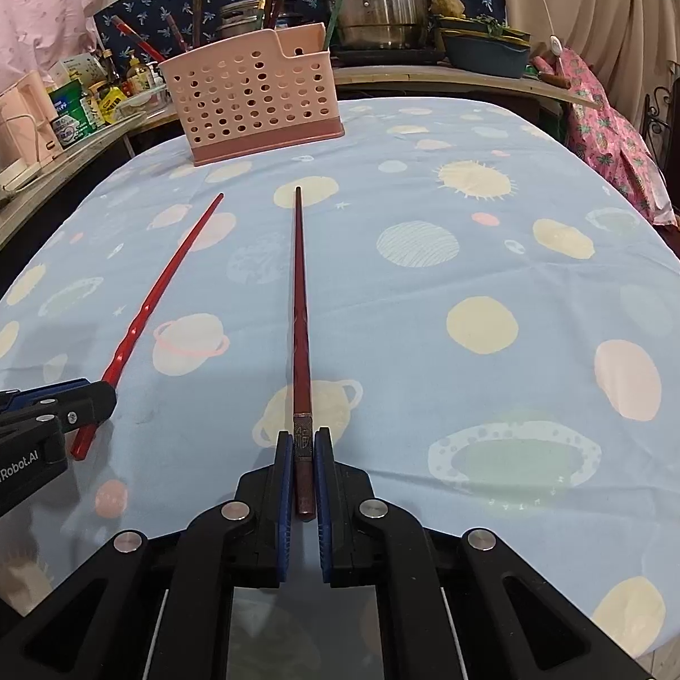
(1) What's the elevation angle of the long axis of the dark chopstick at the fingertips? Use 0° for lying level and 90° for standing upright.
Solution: 3°
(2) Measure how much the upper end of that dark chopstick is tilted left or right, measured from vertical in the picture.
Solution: 1° left
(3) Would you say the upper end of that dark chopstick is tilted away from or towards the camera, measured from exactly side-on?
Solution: Away
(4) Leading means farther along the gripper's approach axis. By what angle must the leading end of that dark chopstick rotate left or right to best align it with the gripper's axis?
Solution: Turn it 2° right
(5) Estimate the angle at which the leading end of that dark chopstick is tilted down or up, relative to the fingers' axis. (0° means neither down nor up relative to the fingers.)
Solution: 35° up
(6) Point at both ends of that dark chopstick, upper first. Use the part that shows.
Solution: (298, 187) and (305, 521)
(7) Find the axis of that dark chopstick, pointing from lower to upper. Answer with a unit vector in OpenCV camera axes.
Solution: [-0.09, -0.73, 0.68]
